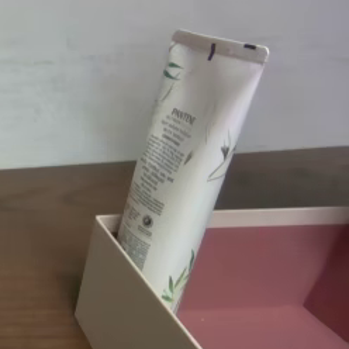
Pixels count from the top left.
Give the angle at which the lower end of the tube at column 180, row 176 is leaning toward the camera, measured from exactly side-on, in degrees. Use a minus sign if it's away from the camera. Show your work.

Ends: lower column 144, row 303; upper column 220, row 31
Axis, upper to lower (right, down, forward): (-0.20, 0.95, 0.25)
Result: -16

